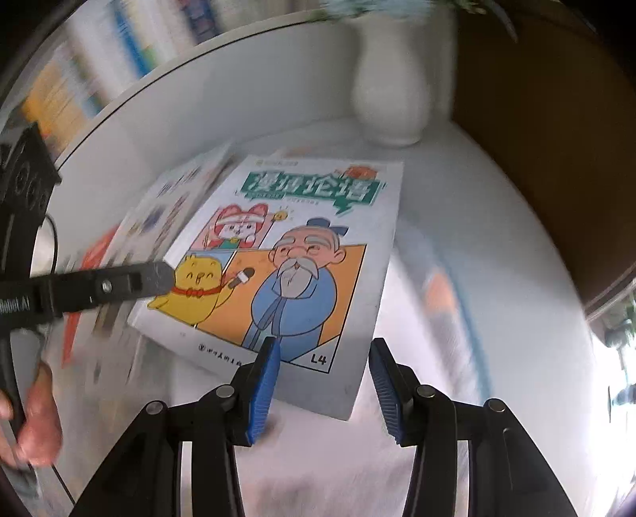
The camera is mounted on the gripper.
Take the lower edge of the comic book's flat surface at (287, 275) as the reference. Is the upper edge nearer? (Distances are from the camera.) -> no
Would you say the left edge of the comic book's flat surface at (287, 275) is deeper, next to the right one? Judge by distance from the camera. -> yes
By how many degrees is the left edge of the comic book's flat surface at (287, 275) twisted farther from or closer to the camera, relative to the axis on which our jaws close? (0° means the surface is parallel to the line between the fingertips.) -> farther by 10 deg
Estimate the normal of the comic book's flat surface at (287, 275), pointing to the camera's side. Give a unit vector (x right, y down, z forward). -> x=-0.18, y=-0.58, z=-0.79
